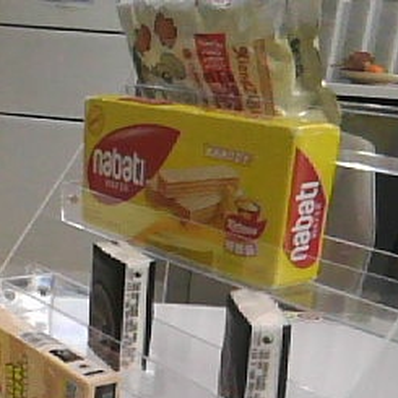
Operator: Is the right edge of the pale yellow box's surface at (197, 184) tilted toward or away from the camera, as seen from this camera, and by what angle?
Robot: toward the camera by 47°
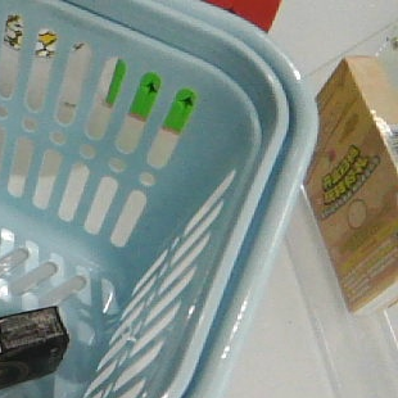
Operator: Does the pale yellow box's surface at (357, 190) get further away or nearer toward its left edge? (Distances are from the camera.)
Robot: further away
